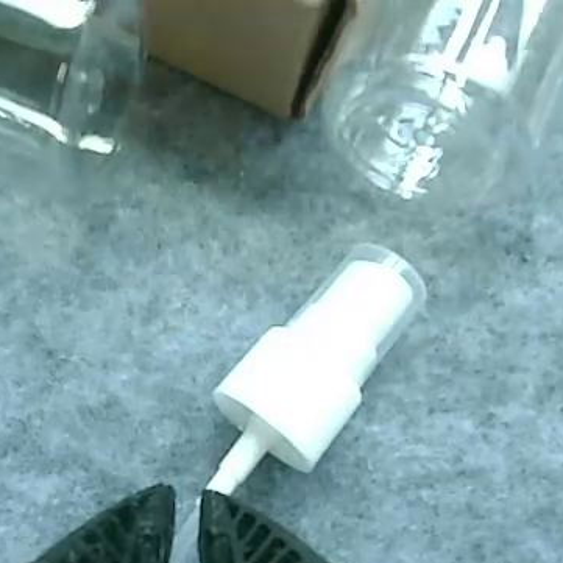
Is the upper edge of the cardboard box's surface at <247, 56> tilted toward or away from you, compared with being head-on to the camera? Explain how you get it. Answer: Normal (right, down, forward): [-0.40, 0.88, -0.26]
Result: Toward.
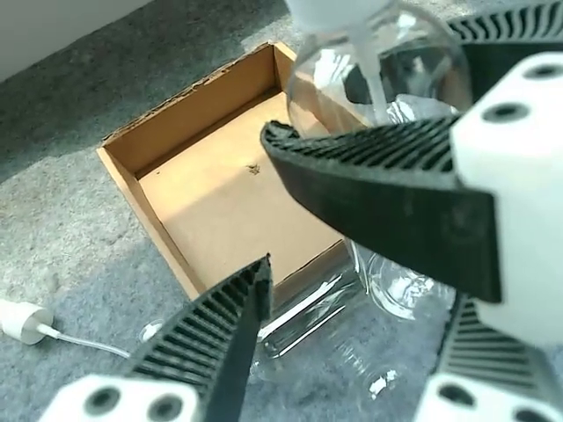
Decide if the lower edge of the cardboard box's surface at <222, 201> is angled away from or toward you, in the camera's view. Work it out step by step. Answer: Normal (right, down, forward): [-0.09, -0.46, -0.88]
Result: Toward.
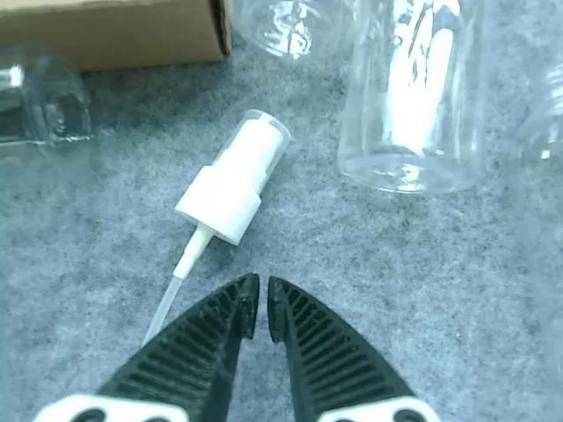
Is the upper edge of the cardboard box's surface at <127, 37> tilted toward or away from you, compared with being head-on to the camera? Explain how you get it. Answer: Normal (right, down, forward): [0.12, 0.99, -0.05]
Result: Toward.
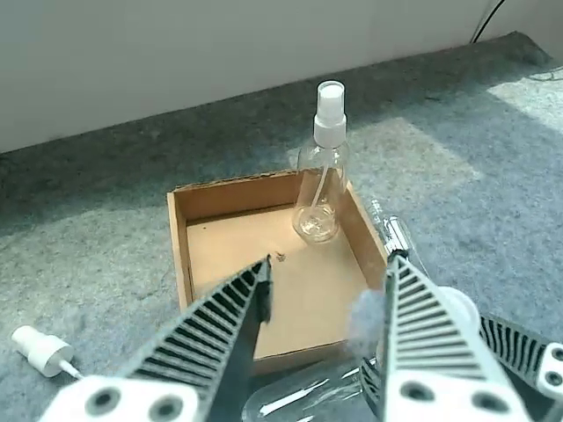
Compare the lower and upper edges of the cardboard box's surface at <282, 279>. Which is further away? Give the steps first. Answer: Normal (right, down, forward): [0.05, -0.63, -0.78]
Result: Upper.
